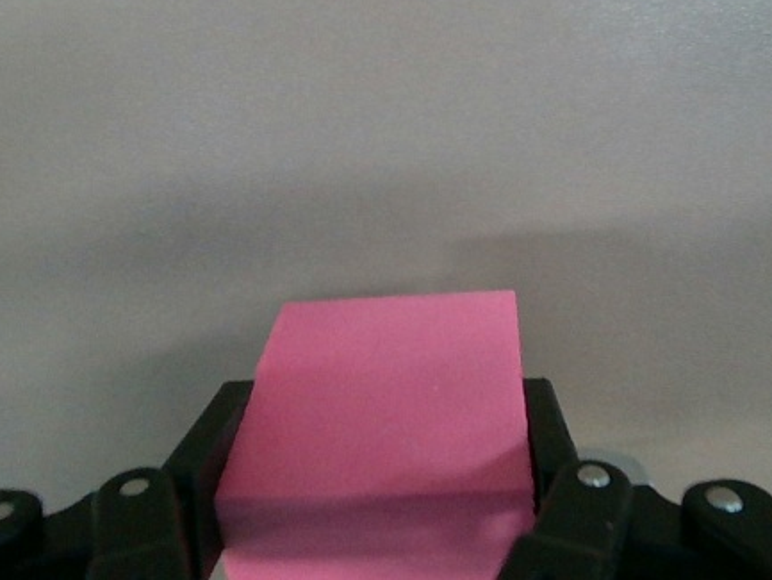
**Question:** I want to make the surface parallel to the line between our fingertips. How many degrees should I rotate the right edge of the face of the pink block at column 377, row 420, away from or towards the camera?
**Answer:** Turn it 5 degrees away from the camera.

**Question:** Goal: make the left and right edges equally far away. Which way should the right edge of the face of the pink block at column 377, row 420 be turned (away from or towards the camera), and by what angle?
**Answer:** Turn it 11 degrees away from the camera.

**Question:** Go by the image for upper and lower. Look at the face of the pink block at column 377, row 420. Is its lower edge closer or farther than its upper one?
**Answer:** Closer.

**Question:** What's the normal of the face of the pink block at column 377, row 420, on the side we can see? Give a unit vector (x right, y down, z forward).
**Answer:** (-0.12, -0.80, -0.59)

